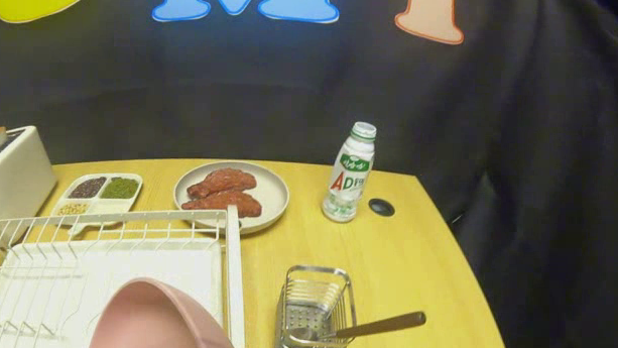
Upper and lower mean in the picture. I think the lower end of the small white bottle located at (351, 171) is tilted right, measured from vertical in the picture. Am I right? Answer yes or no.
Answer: no
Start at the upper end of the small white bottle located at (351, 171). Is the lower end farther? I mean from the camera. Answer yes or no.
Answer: yes
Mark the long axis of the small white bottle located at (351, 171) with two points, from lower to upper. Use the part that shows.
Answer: (335, 220) and (365, 122)
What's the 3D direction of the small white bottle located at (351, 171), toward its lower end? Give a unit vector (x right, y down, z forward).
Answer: x=-0.18, y=0.89, z=0.42
